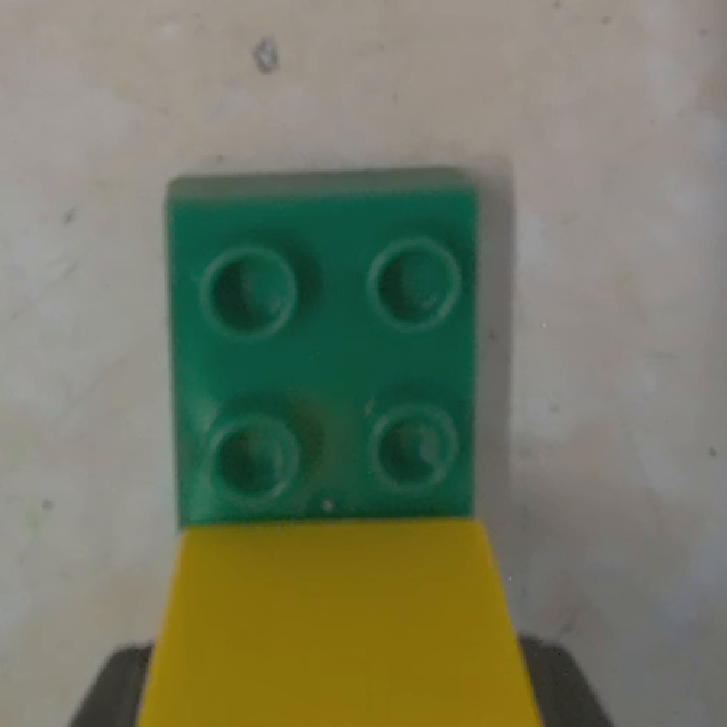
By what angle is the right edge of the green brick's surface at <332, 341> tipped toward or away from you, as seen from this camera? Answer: Away by 3 degrees
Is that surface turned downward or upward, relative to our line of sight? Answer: Down
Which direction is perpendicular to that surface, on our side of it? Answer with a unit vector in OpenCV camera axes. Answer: x=0.08, y=0.36, z=-0.93
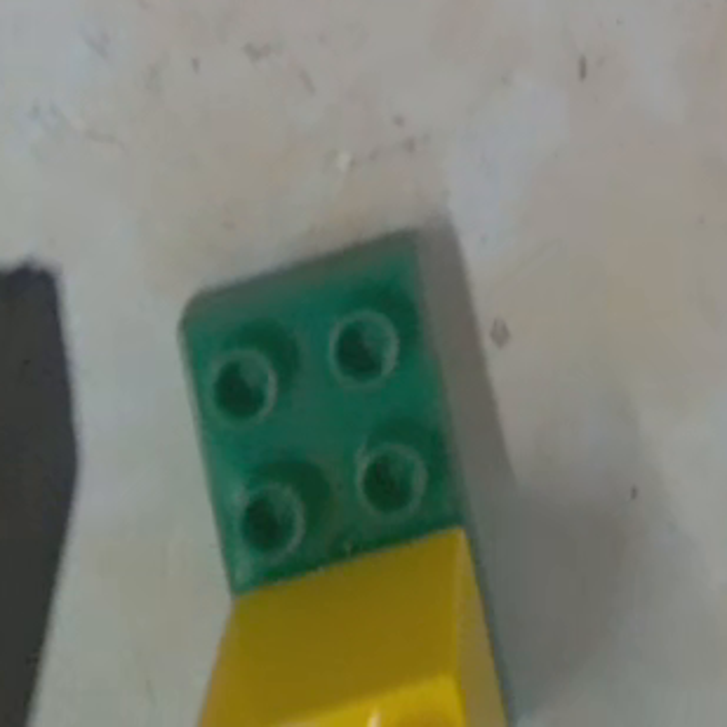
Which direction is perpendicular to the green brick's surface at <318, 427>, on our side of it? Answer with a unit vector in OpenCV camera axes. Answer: x=-0.05, y=0.41, z=-0.91
